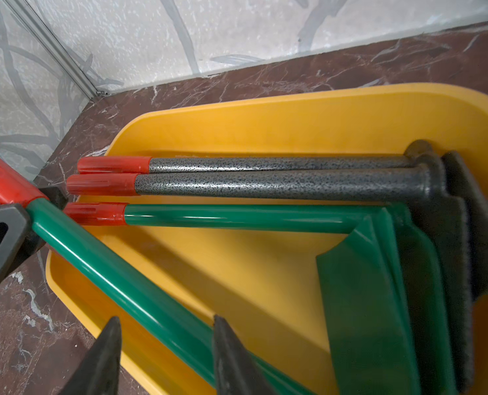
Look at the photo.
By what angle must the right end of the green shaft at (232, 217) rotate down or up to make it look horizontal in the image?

Turn it up by 2°.

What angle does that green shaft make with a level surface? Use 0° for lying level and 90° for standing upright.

14°.

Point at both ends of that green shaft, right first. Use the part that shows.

(380, 222) and (124, 213)

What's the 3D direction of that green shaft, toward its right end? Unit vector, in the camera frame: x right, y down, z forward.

(1.00, 0.01, 0.02)

